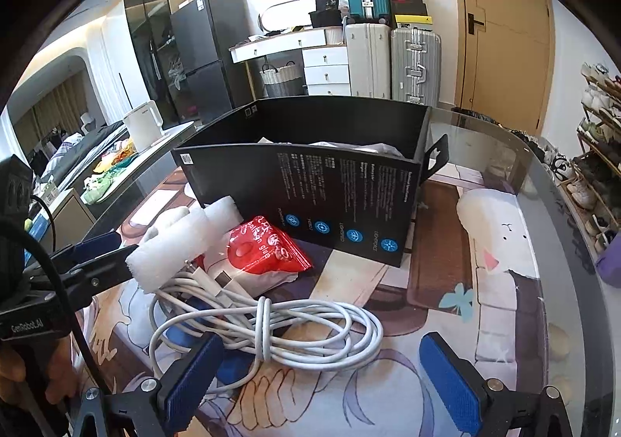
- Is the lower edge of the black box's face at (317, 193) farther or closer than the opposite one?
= Farther
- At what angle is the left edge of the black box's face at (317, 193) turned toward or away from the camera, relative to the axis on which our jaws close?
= Away by 25°
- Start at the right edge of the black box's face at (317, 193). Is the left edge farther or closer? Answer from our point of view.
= Farther
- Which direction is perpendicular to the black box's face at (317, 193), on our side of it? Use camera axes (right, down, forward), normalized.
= [-0.45, 0.62, -0.64]
